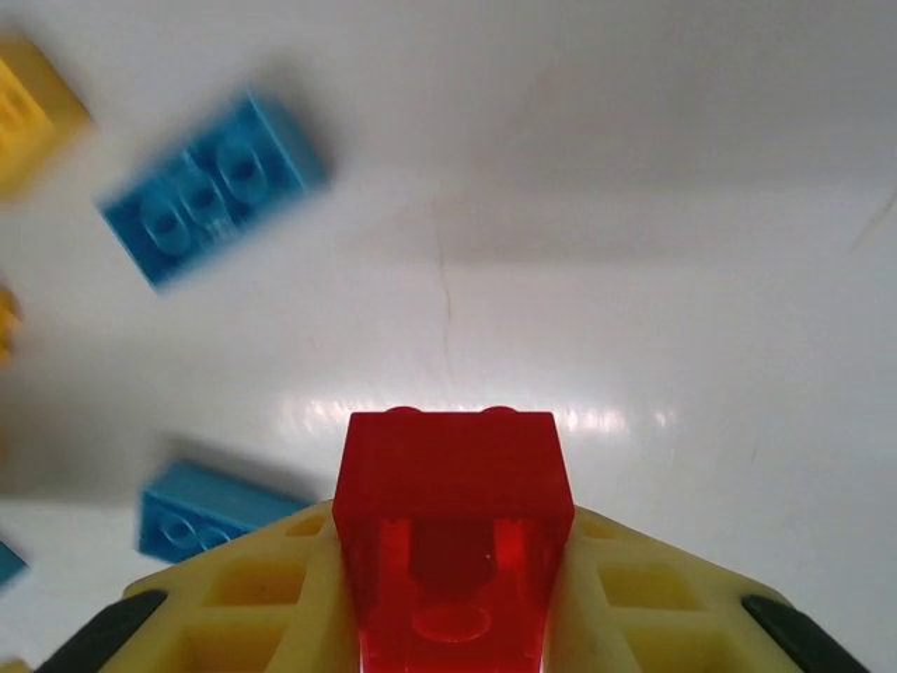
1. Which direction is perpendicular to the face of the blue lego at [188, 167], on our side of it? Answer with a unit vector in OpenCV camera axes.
(-0.11, 0.34, -0.94)
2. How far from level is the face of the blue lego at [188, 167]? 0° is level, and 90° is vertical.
3°
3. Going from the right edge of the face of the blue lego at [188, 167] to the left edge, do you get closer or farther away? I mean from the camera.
Farther away
